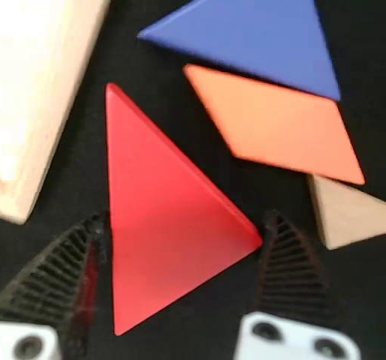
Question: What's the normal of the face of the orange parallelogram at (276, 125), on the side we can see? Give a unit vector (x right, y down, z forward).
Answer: (0.14, 0.44, -0.89)

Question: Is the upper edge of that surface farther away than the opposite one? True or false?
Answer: False

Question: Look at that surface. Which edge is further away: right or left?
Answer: Right

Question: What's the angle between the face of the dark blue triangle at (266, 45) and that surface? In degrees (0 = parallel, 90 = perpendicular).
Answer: 2 degrees

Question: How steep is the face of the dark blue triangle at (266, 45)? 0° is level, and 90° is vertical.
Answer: 2 degrees

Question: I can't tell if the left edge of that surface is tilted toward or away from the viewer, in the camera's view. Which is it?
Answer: Toward

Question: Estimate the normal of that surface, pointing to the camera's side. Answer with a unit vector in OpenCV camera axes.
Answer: (0.12, 0.47, -0.88)

